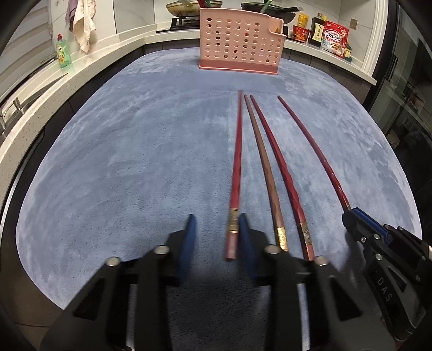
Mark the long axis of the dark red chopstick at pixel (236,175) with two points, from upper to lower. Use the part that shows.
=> (240,90) and (229,260)
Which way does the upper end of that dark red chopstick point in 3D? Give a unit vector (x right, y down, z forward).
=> x=0.12, y=-0.81, z=0.57
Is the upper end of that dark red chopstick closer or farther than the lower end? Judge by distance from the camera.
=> farther
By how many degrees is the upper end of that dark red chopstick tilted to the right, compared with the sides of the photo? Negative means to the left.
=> 4
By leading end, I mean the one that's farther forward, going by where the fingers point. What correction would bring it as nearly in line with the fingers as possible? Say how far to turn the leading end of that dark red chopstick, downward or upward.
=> turn it down by 40 degrees
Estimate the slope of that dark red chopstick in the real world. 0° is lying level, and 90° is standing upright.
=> 0 degrees
